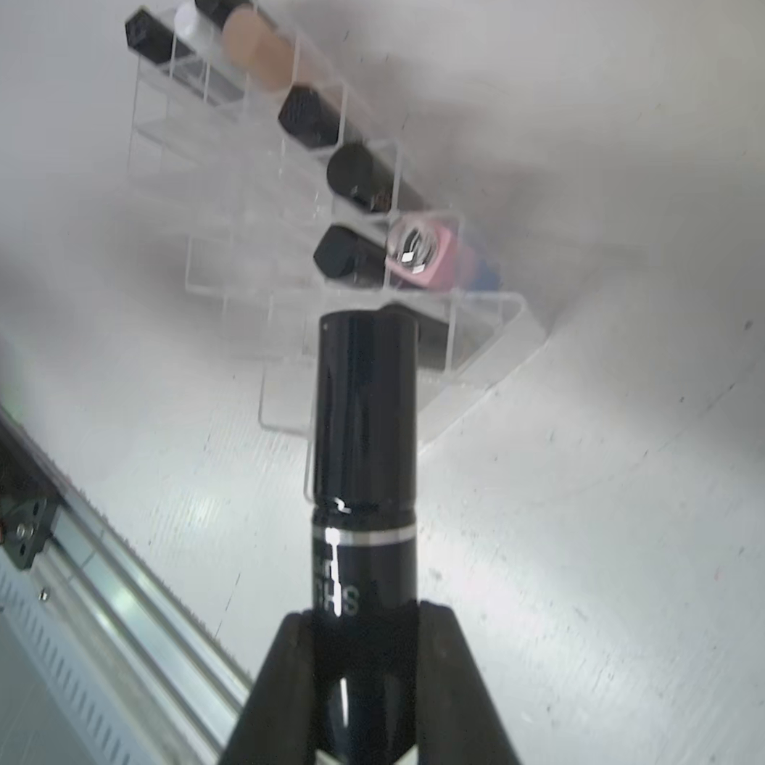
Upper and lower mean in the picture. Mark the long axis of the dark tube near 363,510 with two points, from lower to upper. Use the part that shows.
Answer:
367,763 and 361,311
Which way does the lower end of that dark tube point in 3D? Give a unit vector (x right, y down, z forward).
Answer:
[0.01, 0.99, -0.16]
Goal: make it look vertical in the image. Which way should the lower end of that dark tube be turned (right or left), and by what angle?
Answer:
Turn it left by 1°.
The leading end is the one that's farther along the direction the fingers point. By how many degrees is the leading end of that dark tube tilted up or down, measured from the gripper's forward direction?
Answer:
Up by 51°.
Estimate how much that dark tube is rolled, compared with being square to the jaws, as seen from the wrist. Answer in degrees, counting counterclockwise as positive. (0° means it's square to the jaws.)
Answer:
0
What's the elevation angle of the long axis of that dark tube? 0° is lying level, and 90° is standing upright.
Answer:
6°.
